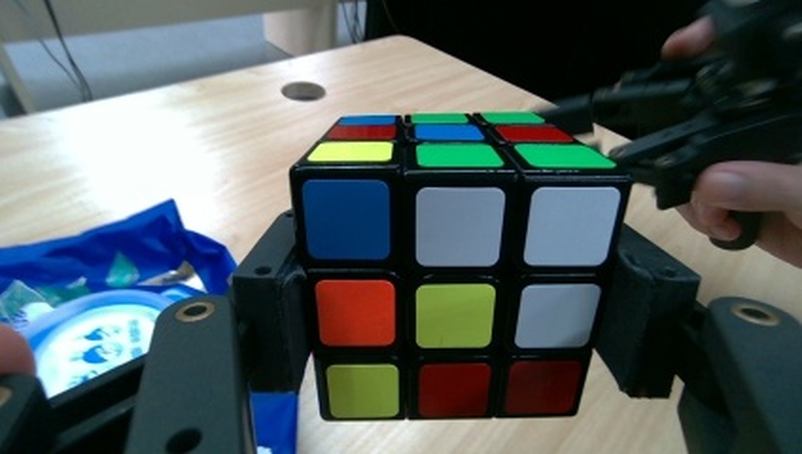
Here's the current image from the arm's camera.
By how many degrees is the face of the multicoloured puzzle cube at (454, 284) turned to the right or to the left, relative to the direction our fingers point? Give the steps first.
Normal (right, down, forward): [0.00, 0.33, -0.95]
Fingers: [0.00, -0.30, 0.95]
Result: 0 degrees
